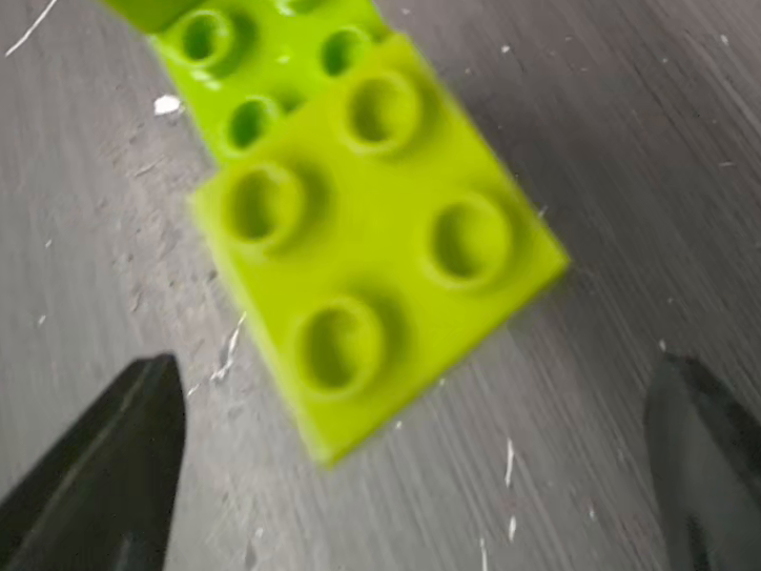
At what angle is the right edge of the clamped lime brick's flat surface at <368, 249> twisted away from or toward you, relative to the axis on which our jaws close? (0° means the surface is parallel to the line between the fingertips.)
5° toward

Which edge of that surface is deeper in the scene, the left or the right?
left

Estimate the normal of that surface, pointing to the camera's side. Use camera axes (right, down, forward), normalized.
(-0.15, -0.04, -0.99)

